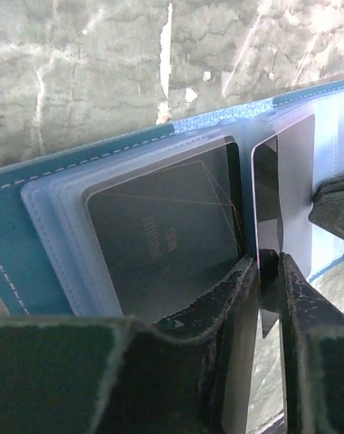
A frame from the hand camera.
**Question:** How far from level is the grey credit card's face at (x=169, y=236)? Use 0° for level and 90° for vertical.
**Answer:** 4 degrees

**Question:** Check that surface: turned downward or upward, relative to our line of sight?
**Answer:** downward

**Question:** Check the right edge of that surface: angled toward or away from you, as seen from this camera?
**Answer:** away from me

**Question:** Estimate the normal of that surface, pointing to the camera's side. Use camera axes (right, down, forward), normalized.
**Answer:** x=0.53, y=0.31, z=-0.79

